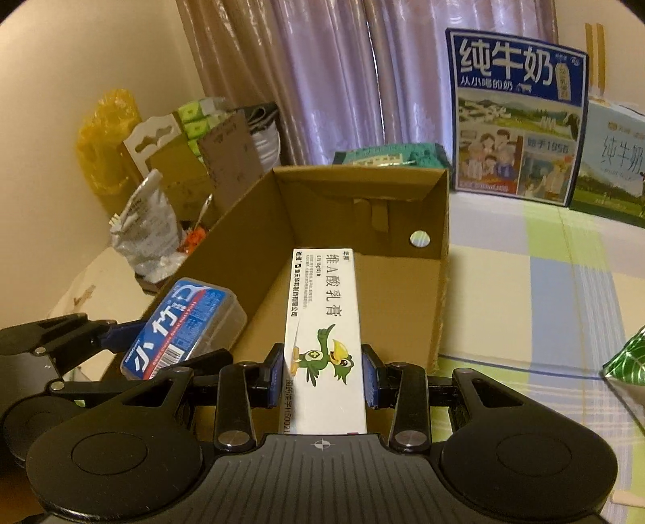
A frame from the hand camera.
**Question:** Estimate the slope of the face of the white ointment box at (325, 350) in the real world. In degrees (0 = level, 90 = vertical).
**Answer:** 10°.

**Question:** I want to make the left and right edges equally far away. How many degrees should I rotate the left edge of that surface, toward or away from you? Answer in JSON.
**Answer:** {"turn": "toward", "degrees": 1}

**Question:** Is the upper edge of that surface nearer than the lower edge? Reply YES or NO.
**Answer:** NO

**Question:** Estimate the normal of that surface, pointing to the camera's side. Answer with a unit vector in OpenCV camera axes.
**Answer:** x=-0.02, y=-0.71, z=-0.71

